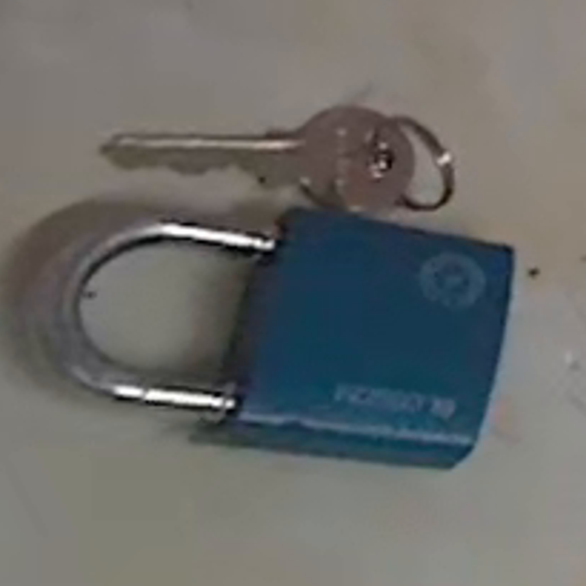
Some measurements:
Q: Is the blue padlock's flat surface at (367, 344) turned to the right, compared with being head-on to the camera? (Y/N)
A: Y
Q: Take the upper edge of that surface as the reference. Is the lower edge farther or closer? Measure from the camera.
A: Closer.
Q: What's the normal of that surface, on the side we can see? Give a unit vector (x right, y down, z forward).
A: [0.35, -0.37, -0.86]
